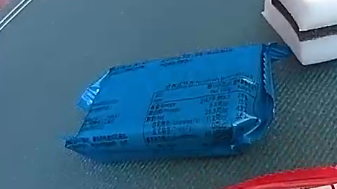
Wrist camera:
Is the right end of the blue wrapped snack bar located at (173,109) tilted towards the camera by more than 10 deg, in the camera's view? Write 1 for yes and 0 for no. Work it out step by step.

Ends: right (286,84); left (62,135)
Axis, left to right (right, down, forward): x=0.89, y=-0.20, z=-0.40
Result: 1

